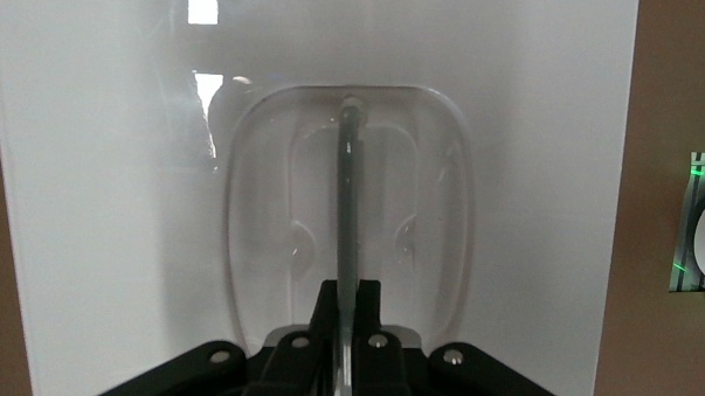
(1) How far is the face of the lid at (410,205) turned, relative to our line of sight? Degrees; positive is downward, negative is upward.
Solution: 17
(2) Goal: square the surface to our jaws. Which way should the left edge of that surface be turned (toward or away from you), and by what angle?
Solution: turn it away from me by 5°
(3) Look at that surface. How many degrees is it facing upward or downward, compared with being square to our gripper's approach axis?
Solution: down by 3°
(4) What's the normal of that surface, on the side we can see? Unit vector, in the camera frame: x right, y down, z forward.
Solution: x=0.03, y=0.27, z=-0.96
